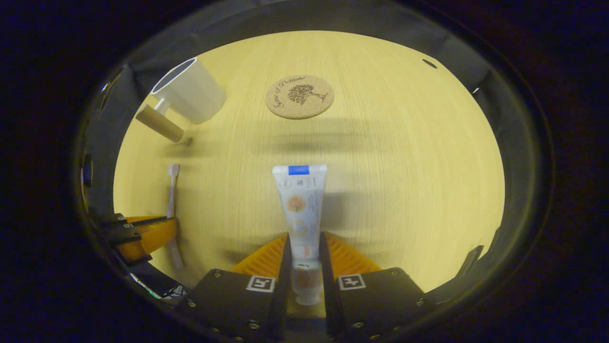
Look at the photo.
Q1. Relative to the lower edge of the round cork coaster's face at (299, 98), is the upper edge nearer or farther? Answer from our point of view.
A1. Farther.

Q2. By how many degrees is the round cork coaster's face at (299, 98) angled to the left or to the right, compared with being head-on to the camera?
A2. 6 deg to the left.

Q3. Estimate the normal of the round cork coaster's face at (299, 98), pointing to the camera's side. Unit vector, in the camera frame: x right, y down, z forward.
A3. [-0.05, -0.23, -0.97]

